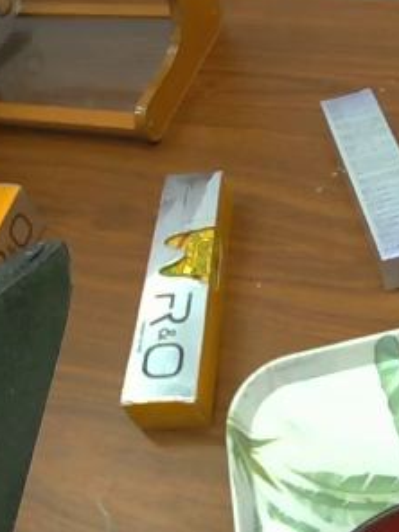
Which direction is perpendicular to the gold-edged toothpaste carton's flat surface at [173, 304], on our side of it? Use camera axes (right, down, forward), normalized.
x=-0.25, y=-0.57, z=-0.78
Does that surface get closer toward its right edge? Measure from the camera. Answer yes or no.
Yes
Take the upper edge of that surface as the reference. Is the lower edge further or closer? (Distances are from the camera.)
Closer
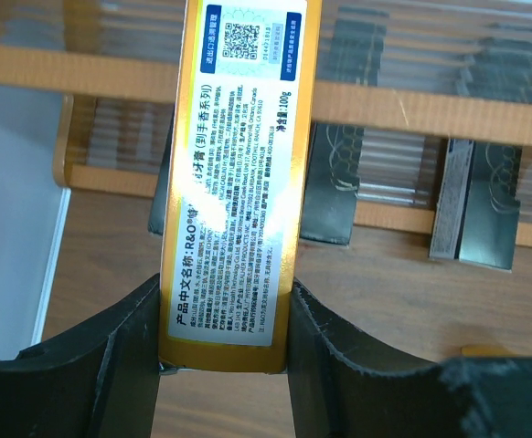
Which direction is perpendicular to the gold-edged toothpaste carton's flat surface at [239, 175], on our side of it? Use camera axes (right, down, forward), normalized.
x=0.04, y=-0.01, z=-1.00
